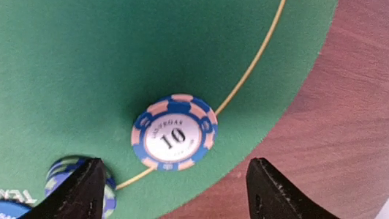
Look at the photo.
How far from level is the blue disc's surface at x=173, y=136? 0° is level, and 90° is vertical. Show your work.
Normal (right, down, forward): x=0.26, y=0.37, z=-0.89
Up: x=0.23, y=0.44, z=-0.87
Result: 4°

